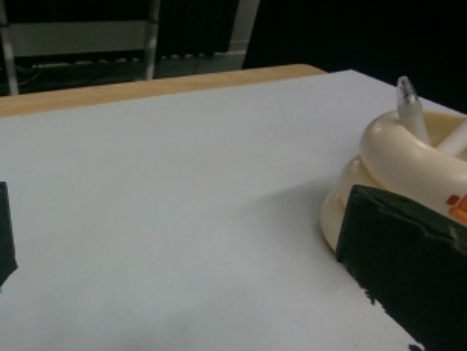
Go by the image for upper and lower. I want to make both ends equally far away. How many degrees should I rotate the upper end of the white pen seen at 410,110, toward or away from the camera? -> turn it away from the camera by 11 deg
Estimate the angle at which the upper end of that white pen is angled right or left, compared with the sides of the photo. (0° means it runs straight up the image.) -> left by 19 deg
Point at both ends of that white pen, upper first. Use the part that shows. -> 399,77 and 422,144
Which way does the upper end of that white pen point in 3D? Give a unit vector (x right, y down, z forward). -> x=-0.37, y=-0.91, z=-0.20
